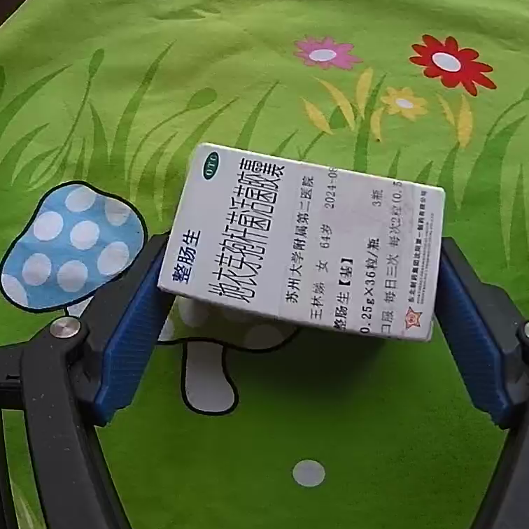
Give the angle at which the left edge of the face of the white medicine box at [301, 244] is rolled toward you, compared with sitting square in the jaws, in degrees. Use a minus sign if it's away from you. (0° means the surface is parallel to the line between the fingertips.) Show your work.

Normal (right, down, forward): (-0.04, -0.15, -0.99)
Line between the fingertips: (1.00, 0.01, -0.07)
Result: 1

